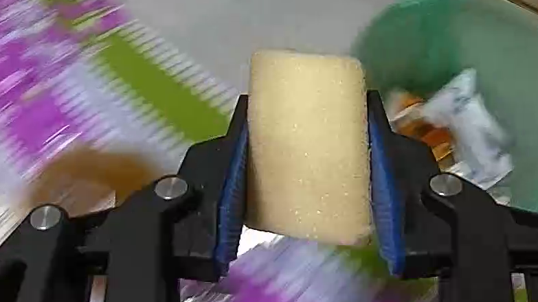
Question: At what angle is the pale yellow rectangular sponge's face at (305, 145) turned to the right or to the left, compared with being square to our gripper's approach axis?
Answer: To the left by 4°.

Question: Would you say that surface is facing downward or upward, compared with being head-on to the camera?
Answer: Upward.

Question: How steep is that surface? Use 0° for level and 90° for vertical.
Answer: 20°.

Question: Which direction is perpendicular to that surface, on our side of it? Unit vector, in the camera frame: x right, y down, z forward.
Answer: x=-0.12, y=-0.17, z=-0.98

